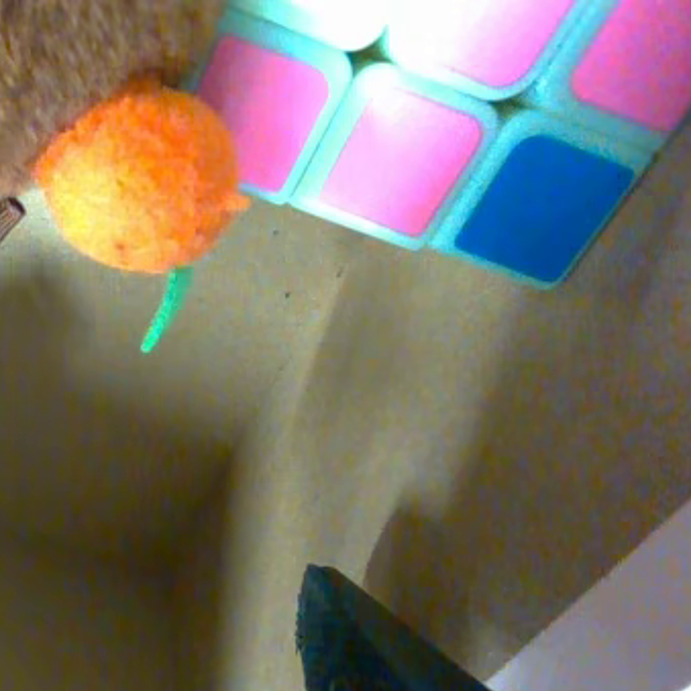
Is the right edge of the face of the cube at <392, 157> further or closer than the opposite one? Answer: Further.
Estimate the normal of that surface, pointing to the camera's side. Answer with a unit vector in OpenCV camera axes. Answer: x=0.23, y=0.45, z=-0.86
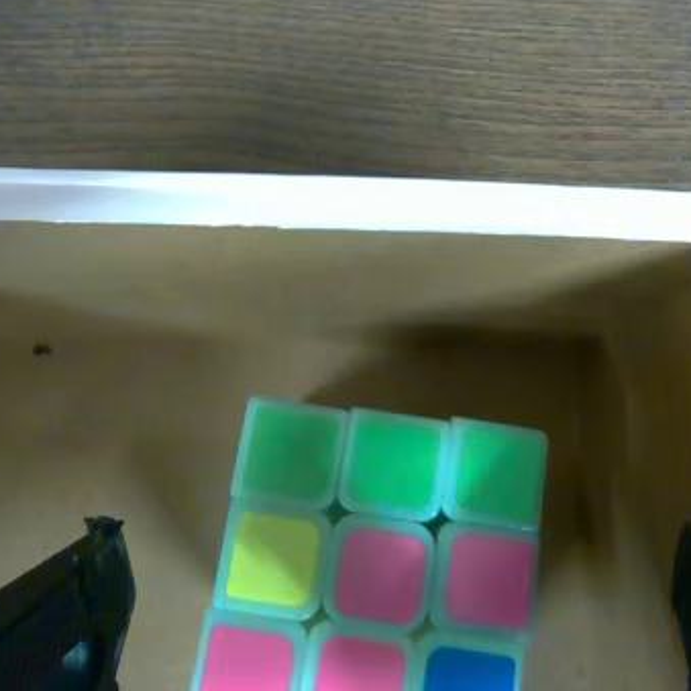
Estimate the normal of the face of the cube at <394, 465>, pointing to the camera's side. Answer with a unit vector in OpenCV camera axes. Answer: x=-0.04, y=-0.18, z=-0.98
